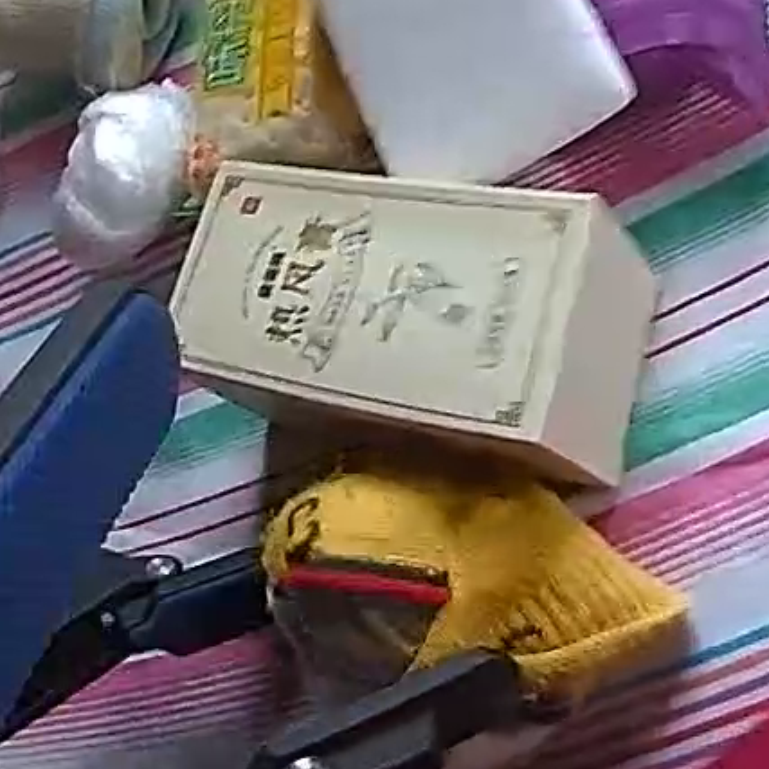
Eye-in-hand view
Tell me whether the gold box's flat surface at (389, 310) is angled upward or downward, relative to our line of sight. upward
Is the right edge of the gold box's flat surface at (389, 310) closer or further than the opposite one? closer
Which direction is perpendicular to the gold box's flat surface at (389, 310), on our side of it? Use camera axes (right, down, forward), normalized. (-0.46, -0.27, -0.84)
